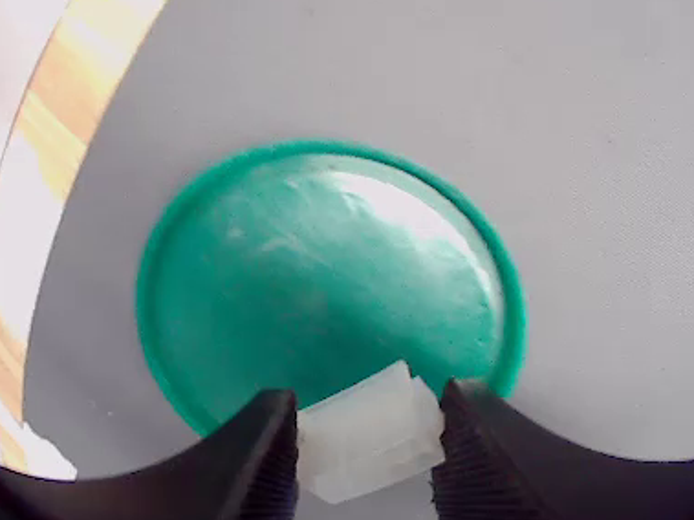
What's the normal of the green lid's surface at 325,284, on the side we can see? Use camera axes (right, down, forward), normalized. x=-0.09, y=0.17, z=-0.98
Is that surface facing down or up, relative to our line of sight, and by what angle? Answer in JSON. {"direction": "down", "degrees": 13}
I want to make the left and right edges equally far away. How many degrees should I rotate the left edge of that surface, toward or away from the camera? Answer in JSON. {"turn": "toward", "degrees": 8}
